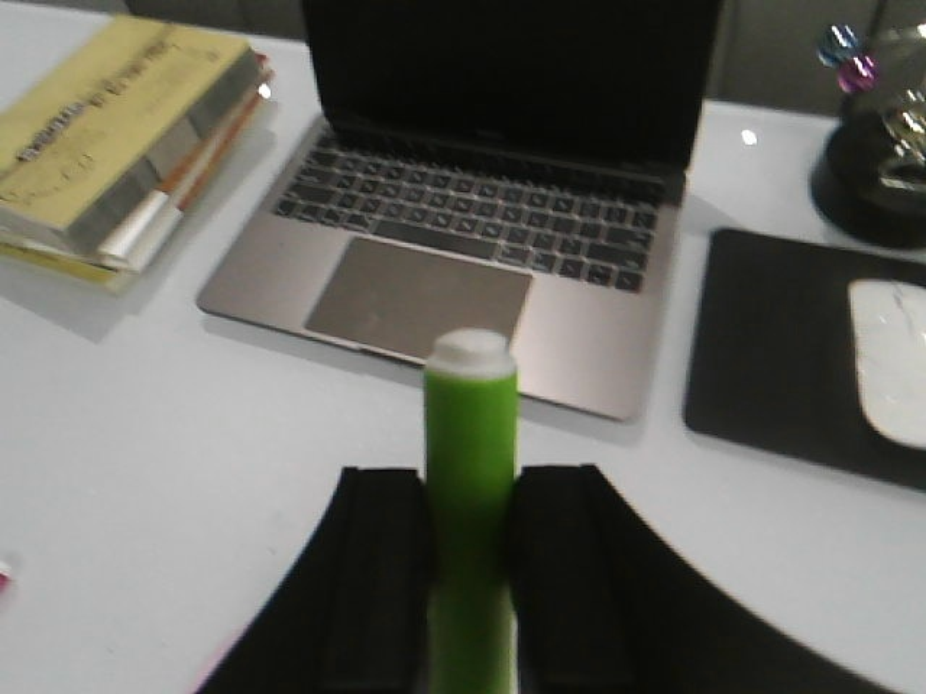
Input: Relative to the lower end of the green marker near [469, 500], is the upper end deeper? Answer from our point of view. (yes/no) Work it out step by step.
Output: Ends: upper [469, 330]; lower [469, 693]
Axis, lower to upper (right, down, forward): x=0.00, y=-0.95, z=-0.32
Result: no
